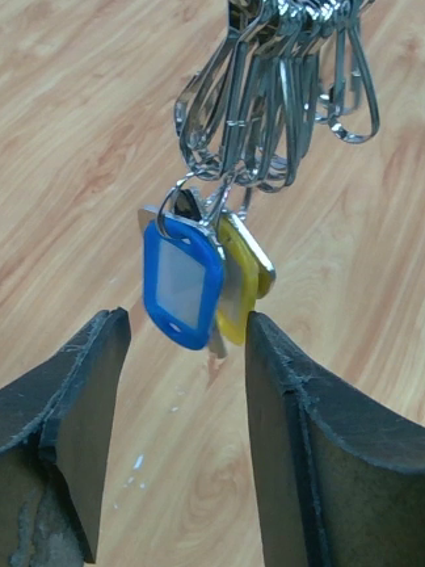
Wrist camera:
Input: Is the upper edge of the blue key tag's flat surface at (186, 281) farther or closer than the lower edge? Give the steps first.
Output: Normal (right, down, forward): (-0.48, 0.48, -0.73)
Result: closer
